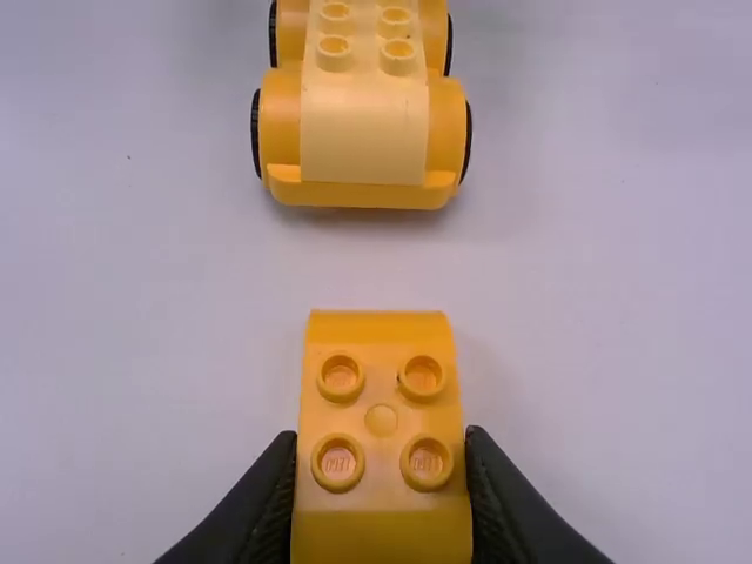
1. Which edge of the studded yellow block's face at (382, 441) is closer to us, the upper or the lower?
Lower.
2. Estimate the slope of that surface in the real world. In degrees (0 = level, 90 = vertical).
3°.
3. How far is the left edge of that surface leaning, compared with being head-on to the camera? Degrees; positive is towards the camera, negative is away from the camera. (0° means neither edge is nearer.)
4
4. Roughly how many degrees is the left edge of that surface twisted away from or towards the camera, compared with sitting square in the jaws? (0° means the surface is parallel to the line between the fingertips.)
Towards by 4°.
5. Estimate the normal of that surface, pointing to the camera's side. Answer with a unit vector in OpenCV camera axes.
(0.06, -0.49, -0.87)
